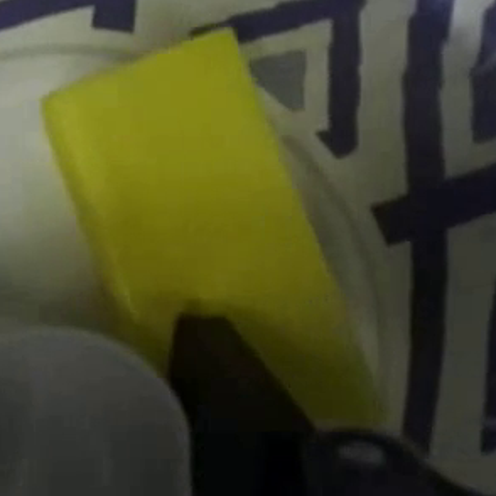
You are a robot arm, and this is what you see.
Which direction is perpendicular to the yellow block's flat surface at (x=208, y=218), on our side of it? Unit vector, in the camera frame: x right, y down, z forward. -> (0.16, -0.08, -0.98)
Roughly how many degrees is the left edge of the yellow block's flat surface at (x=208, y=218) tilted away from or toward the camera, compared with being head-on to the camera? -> toward by 8°
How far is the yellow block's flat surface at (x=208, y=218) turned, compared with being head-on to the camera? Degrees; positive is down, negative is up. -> -6
